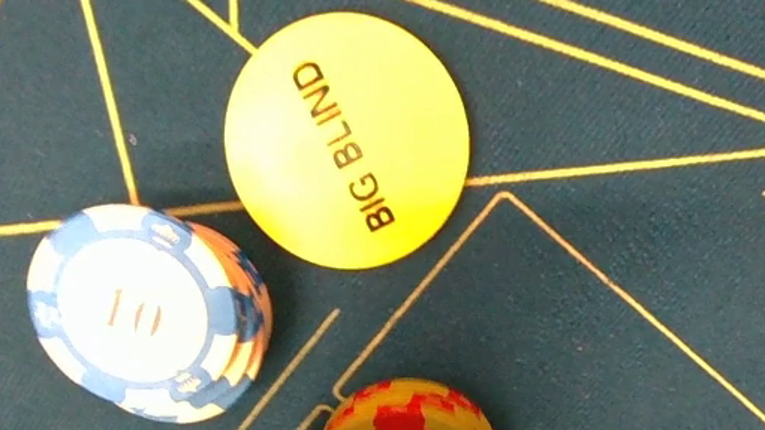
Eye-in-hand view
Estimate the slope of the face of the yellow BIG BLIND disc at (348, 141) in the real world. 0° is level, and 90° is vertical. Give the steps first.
Normal (right, down, forward): x=-0.06, y=0.13, z=-0.99
Up: x=-0.05, y=0.14, z=-0.99
Result: 1°
